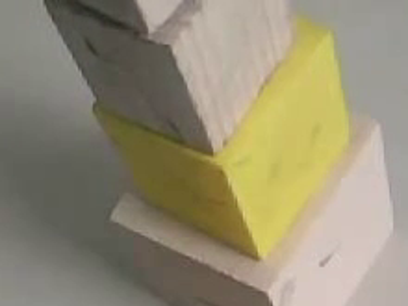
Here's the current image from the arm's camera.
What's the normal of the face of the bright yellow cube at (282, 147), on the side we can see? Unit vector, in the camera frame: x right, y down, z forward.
[0.77, 0.35, -0.53]

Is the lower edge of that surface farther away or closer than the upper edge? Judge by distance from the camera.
farther away

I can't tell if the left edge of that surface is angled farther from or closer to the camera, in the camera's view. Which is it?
closer

